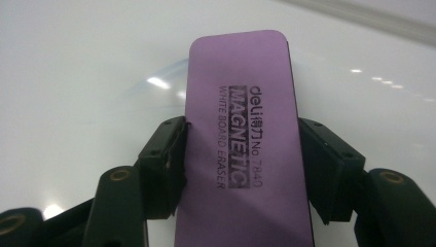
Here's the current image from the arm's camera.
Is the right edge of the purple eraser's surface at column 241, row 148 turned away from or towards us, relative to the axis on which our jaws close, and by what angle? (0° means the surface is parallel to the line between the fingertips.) Towards us by 9 degrees
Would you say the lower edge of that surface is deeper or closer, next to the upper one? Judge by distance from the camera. Closer
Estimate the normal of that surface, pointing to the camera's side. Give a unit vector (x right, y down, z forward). x=-0.14, y=-0.32, z=-0.94
